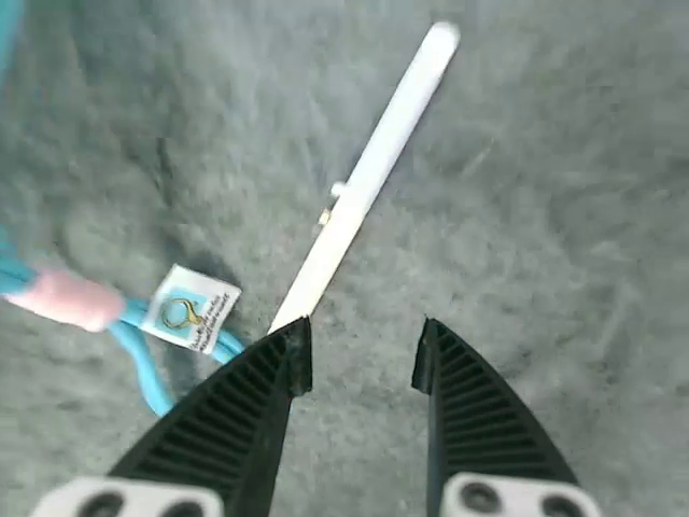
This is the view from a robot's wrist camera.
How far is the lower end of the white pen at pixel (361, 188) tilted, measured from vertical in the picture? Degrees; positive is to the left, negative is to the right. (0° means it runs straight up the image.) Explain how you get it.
Ends: lower (279, 337); upper (452, 23)
Result: 29
